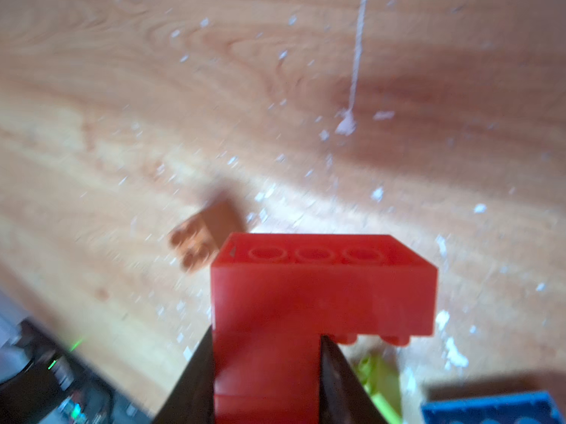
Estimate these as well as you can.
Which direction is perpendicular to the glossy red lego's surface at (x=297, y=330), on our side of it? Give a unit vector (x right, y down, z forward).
[-0.04, 0.13, -0.99]
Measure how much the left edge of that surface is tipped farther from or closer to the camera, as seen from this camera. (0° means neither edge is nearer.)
0°.
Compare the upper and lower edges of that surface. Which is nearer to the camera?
Upper.
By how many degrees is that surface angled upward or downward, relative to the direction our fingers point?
Up by 23°.
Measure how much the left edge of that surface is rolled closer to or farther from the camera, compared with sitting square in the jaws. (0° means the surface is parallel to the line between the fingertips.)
Farther by 5°.
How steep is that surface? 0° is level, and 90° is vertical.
20°.
